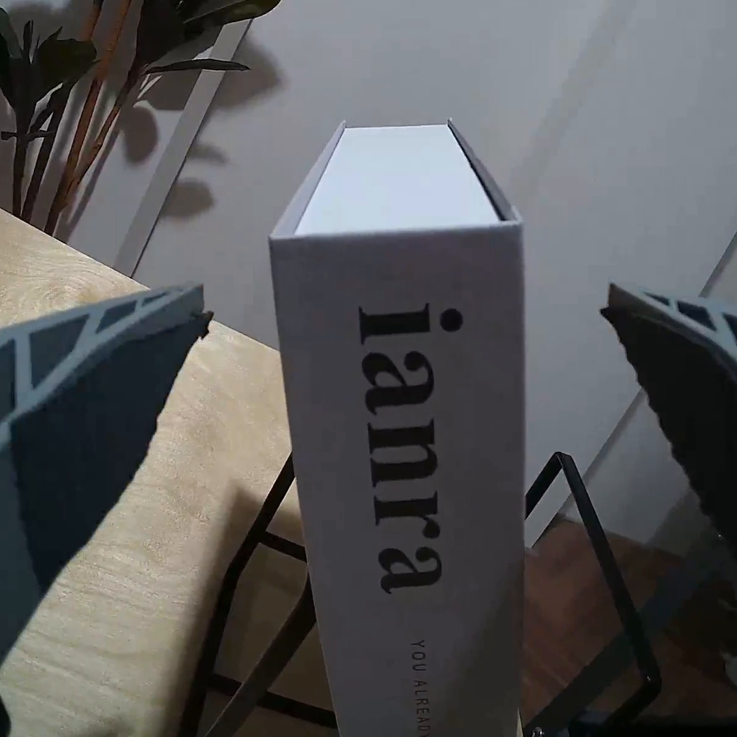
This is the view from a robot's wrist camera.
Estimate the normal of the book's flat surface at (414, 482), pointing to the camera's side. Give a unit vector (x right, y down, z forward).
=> x=-0.05, y=0.52, z=-0.86
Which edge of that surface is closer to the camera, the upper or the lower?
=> Upper
